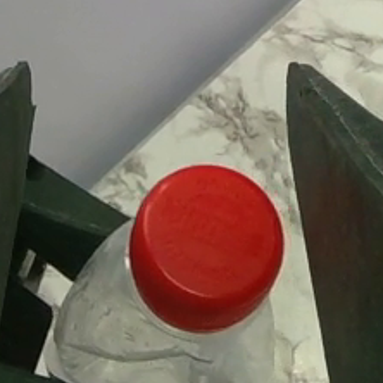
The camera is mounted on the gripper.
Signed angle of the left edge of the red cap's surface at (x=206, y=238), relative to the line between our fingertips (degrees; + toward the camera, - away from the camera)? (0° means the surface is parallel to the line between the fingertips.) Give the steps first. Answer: Normal (right, down, forward): (-0.02, -0.52, -0.85)
Line between the fingertips: (1.00, -0.01, 0.00)
Result: 0
